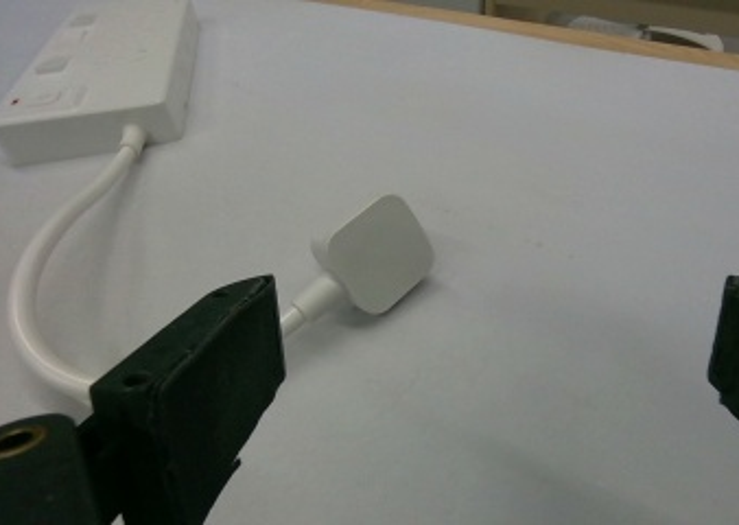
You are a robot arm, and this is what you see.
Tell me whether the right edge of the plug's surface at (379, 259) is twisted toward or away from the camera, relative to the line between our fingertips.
away
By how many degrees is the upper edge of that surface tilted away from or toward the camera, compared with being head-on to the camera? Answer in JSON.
{"direction": "toward", "degrees": 9}
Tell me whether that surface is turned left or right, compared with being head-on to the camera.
right
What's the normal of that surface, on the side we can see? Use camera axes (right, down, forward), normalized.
[0.44, 0.14, -0.89]
